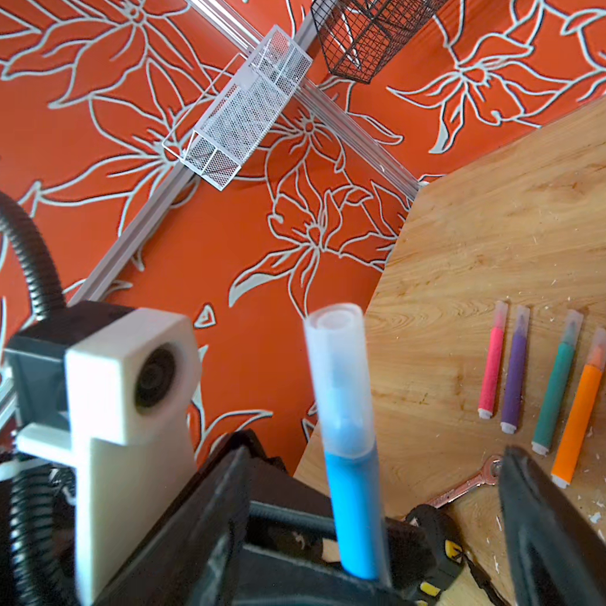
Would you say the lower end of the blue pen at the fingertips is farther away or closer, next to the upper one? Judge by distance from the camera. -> farther away
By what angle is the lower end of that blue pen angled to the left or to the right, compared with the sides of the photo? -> 7° right
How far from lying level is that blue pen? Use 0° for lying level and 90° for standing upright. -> 45°
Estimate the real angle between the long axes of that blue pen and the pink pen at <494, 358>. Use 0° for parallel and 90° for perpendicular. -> 57°
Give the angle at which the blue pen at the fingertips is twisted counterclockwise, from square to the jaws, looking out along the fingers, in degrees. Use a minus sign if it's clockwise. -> 6
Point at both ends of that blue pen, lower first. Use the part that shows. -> <367, 591> and <330, 305>
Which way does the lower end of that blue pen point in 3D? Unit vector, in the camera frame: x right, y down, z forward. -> x=0.15, y=0.92, z=0.36
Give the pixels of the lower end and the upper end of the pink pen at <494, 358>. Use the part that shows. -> <485, 419> and <502, 301>
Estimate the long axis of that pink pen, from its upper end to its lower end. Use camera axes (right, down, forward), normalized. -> x=-0.41, y=0.82, z=-0.41
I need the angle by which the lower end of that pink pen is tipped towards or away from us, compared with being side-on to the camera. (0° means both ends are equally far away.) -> 26° towards
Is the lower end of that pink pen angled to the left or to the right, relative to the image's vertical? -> left
